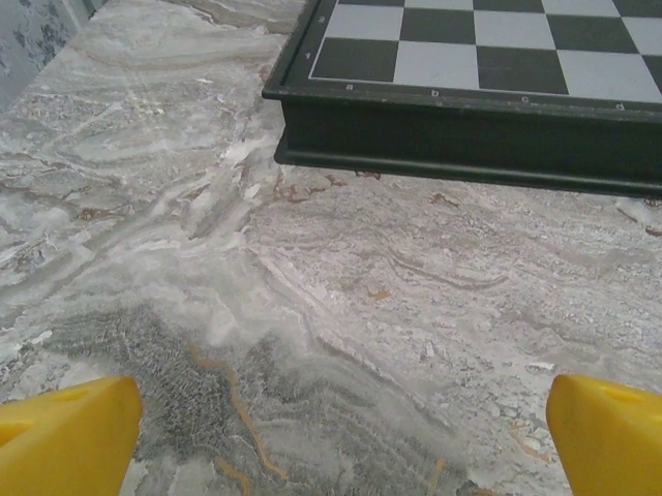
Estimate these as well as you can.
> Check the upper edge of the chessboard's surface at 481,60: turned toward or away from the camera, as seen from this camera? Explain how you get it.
Normal (right, down, forward): [-0.04, -0.59, -0.81]
Result: Away.
